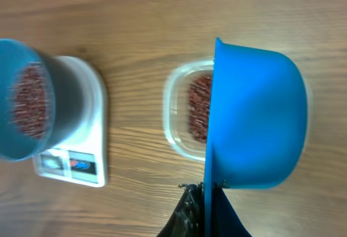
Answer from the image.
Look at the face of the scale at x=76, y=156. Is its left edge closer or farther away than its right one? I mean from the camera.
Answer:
farther away
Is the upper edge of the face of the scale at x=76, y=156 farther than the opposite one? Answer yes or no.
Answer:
no
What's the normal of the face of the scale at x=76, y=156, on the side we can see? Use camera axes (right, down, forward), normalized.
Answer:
[-0.44, 0.18, -0.88]
